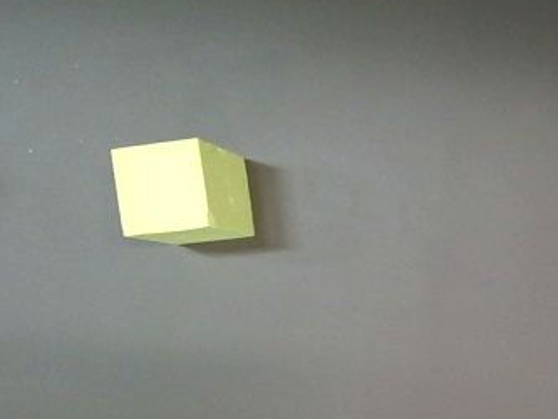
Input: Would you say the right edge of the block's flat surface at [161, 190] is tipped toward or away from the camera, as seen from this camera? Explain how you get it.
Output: Normal (right, down, forward): (-0.44, -0.16, -0.89)
Result: Toward the camera
